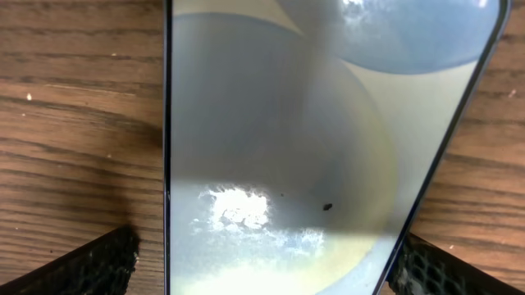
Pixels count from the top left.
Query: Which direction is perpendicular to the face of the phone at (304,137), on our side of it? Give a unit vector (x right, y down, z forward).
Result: x=0.00, y=0.38, z=-0.92
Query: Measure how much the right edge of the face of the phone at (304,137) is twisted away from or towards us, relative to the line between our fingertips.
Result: 0 degrees
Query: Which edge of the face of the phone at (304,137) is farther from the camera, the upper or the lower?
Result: the lower edge
